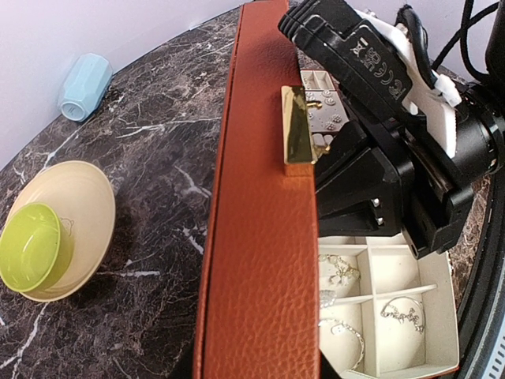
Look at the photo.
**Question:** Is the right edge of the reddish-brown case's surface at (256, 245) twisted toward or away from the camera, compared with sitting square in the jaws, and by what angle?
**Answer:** 3° toward.

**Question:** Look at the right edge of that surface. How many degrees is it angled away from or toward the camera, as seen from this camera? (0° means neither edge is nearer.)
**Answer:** 2° toward.

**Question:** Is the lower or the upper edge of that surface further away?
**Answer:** Upper.

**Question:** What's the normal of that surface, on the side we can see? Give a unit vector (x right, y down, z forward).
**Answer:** (-0.05, -0.48, -0.88)

